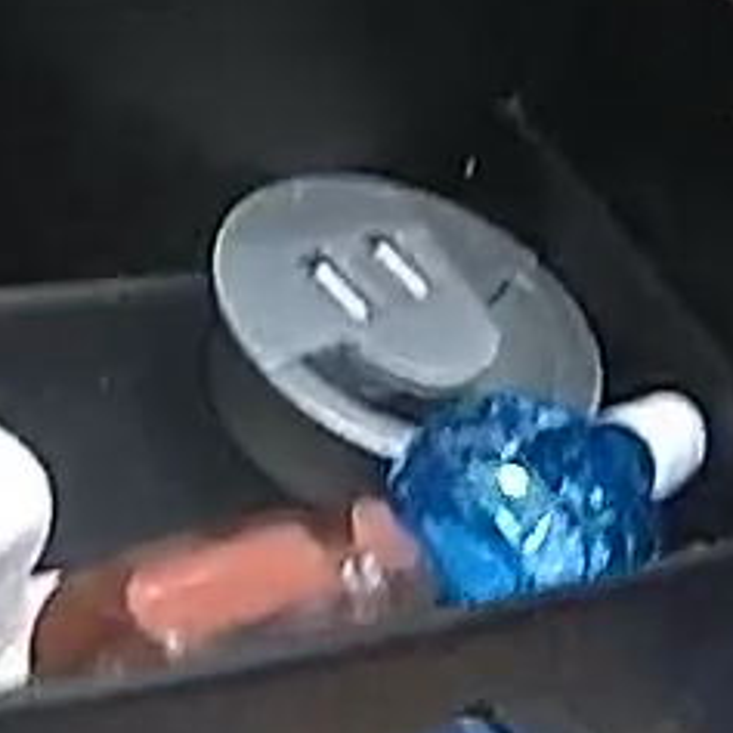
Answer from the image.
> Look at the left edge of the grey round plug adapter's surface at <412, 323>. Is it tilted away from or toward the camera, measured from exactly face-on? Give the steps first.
Normal (right, down, forward): (0.37, -0.70, -0.61)
Result: toward
